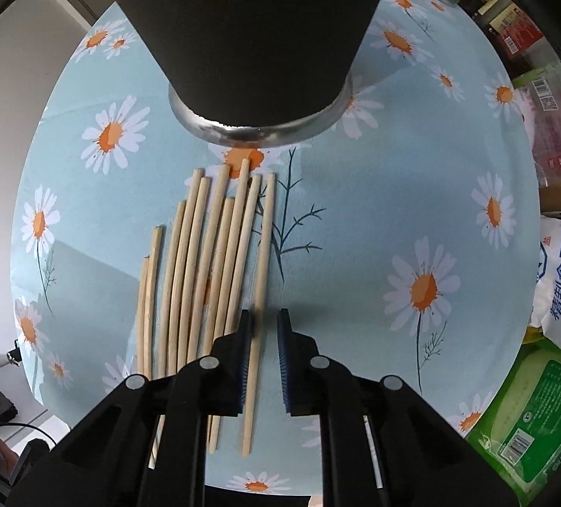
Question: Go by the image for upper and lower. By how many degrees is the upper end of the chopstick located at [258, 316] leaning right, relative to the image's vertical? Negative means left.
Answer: 5

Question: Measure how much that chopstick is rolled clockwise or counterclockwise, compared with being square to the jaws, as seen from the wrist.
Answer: clockwise by 5 degrees

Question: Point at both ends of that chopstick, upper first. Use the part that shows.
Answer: [271, 173] and [244, 456]

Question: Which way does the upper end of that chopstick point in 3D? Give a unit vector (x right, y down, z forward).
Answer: x=0.10, y=-0.99, z=-0.04

